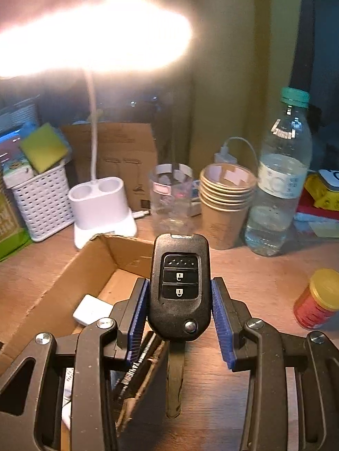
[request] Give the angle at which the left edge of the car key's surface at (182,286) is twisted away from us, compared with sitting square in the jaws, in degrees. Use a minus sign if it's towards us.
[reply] 1
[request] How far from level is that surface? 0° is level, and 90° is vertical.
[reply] 16 degrees
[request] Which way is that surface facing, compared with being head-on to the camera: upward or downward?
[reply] Upward
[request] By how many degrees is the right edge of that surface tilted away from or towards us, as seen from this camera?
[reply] 0 degrees
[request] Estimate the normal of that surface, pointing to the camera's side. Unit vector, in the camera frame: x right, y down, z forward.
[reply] [-0.05, -0.53, -0.85]
